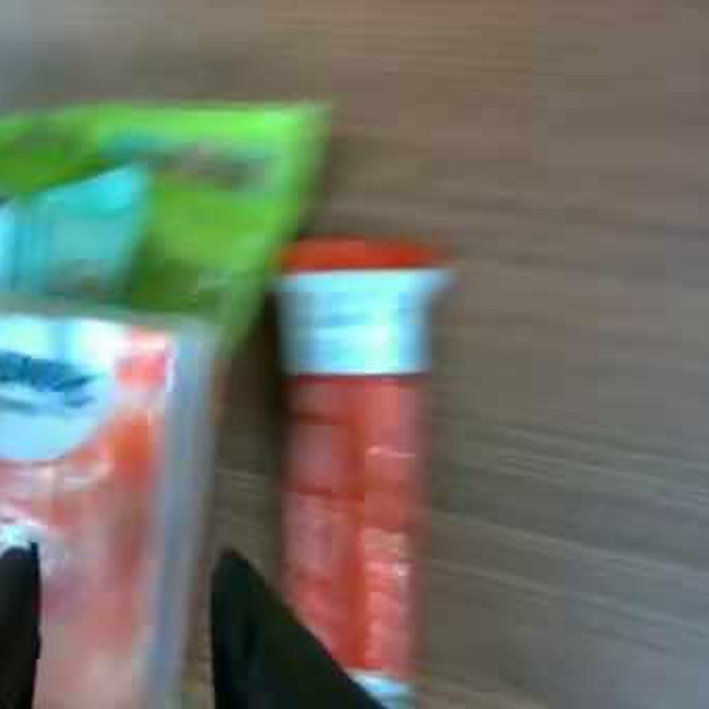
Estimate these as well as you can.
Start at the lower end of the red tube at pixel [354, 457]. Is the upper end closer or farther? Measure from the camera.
closer
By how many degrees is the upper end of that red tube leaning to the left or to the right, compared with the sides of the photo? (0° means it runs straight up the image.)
1° right
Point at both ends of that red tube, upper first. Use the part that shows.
[358, 239] and [348, 697]
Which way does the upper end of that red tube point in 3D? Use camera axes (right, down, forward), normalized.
x=0.02, y=-0.96, z=-0.27
